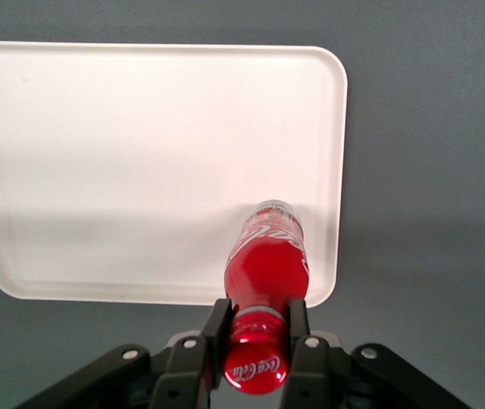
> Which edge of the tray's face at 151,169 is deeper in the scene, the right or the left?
The left edge
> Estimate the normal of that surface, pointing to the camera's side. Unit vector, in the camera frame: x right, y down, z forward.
(-0.11, 0.21, -0.97)
